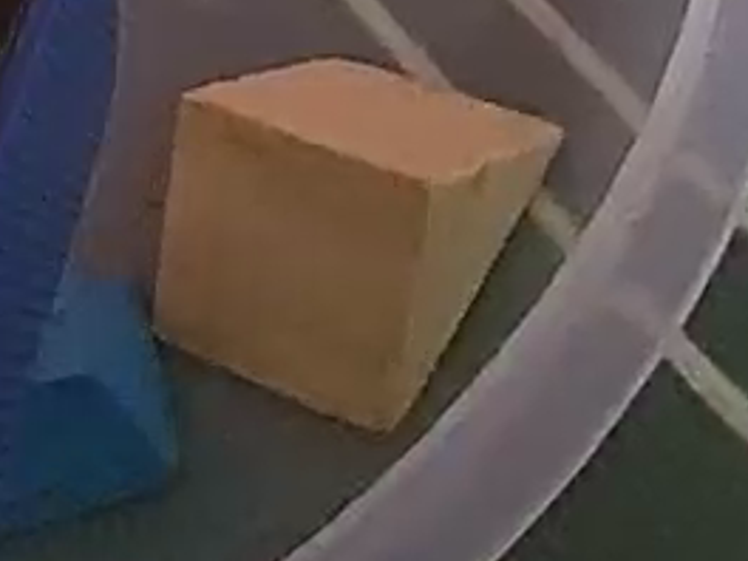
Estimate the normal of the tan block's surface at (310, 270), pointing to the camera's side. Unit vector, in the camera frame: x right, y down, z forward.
(-0.47, 0.31, -0.83)
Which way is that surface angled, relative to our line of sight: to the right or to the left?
Left.
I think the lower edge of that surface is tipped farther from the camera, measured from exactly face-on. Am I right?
Yes.
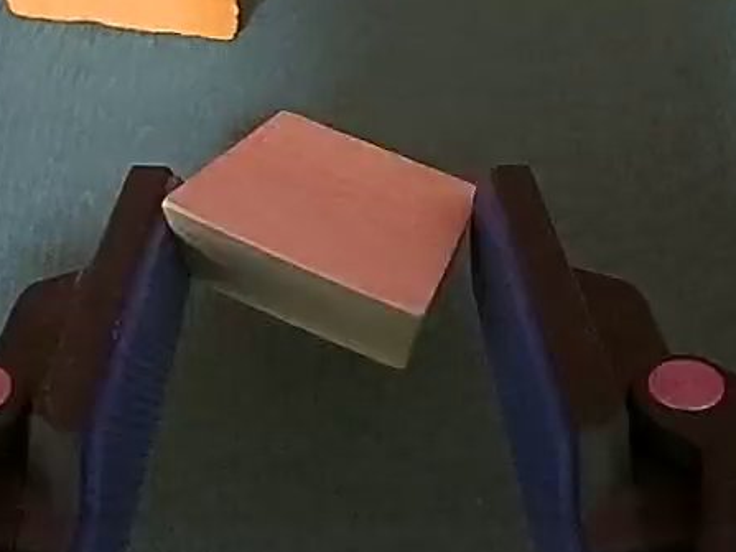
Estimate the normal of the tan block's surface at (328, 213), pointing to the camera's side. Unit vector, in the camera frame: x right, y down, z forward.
(0.14, -0.73, -0.67)
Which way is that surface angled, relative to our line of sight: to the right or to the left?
Right.
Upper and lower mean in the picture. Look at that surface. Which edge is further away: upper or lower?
Upper.
